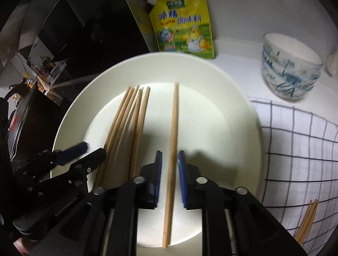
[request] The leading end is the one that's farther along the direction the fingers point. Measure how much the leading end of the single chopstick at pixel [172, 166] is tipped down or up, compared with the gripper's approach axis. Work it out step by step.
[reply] Ends: upper [177, 82]; lower [166, 248]
Axis, lower to upper (right, down, forward): [0.07, -0.91, 0.41]
Fingers: [0.00, -0.27, 0.96]
Result: Up by 50°
